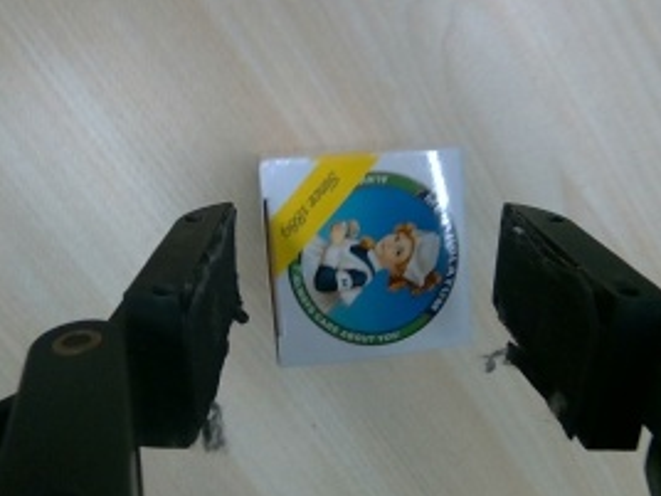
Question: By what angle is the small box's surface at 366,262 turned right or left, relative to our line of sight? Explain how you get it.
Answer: Normal (right, down, forward): [0.09, 0.20, -0.98]
Result: 9° right

